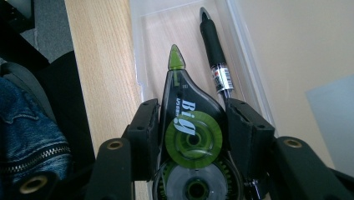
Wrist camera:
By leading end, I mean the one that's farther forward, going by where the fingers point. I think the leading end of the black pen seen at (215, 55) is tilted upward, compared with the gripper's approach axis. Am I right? yes
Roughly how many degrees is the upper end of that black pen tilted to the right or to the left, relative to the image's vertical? left by 15 degrees
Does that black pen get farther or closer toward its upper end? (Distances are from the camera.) farther
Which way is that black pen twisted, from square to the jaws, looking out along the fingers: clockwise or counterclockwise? CCW
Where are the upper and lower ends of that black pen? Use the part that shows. (202, 7) and (228, 100)
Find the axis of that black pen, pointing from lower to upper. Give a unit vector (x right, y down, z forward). (-0.18, -0.95, 0.26)
